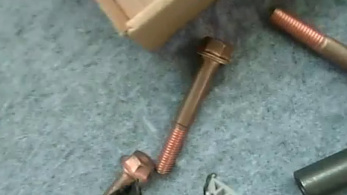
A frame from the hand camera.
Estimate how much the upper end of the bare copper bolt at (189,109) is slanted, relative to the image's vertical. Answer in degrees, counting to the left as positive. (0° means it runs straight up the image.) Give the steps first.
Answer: Ends: upper (220,40); lower (160,174)
Result: -24
